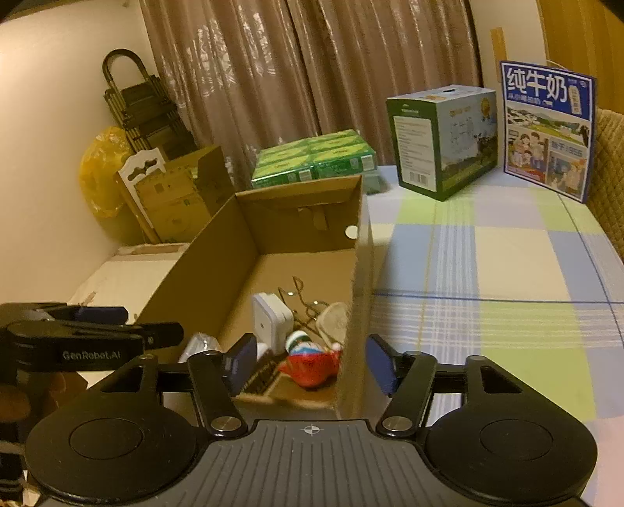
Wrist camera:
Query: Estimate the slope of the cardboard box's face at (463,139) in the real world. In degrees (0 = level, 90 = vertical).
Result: 90 degrees
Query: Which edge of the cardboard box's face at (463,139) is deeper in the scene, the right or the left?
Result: The right edge
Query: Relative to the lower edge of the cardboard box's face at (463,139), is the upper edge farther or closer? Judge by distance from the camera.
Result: Closer
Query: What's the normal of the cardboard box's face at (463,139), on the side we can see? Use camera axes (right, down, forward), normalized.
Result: [0.52, 0.39, -0.76]
